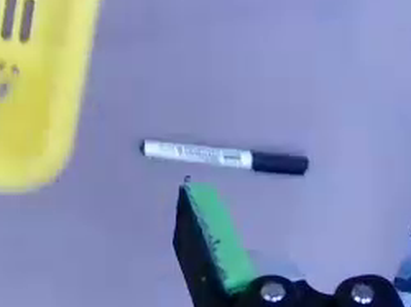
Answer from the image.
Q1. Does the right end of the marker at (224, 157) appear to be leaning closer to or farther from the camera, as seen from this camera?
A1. Farther

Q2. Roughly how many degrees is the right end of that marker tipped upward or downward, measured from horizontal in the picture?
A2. 6° down

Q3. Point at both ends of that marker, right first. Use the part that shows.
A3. (308, 166) and (140, 147)

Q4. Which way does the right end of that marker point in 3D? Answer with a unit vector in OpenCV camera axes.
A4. x=0.98, y=0.12, z=0.16

